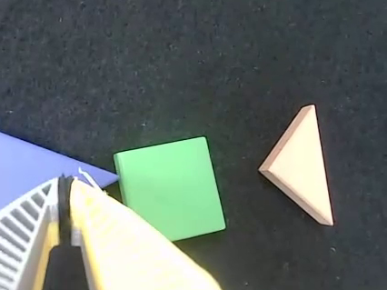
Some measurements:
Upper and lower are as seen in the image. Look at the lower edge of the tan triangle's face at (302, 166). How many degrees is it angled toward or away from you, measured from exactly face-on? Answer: toward me by 2 degrees
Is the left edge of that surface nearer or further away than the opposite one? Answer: nearer
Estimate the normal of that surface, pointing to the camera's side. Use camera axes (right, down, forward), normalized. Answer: [0.43, -0.07, -0.90]
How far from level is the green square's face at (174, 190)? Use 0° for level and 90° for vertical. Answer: 2 degrees
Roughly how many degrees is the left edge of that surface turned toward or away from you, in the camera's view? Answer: toward me by 20 degrees
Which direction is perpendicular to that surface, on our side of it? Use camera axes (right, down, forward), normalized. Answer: [0.39, -0.09, -0.92]
